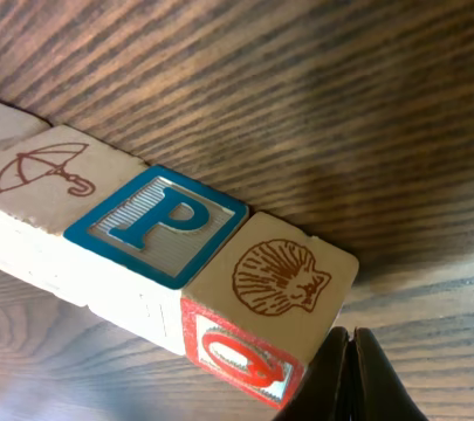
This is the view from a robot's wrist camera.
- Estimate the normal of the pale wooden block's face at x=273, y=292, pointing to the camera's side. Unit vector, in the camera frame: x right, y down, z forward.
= (0.01, -0.63, -0.78)
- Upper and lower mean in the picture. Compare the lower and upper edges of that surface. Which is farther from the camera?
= the upper edge
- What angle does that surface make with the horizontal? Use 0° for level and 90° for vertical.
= 84 degrees
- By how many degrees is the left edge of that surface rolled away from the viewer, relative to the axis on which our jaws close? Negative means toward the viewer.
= -13
